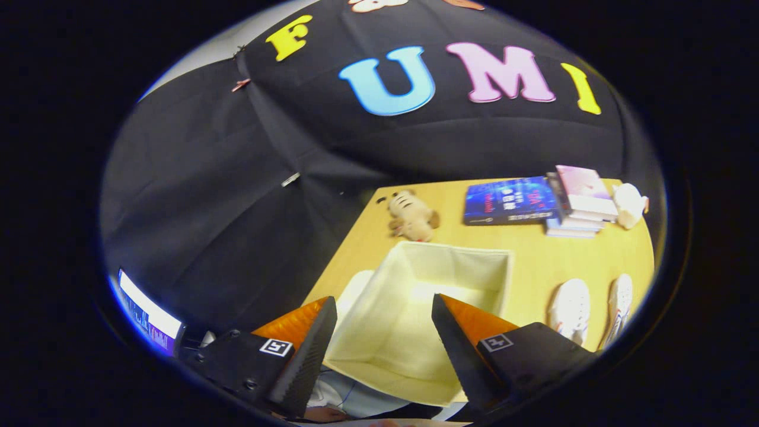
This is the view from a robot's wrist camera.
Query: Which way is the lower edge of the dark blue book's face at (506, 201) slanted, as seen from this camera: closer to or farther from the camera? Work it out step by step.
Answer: Normal (right, down, forward): x=-0.48, y=-0.73, z=-0.48
Result: closer
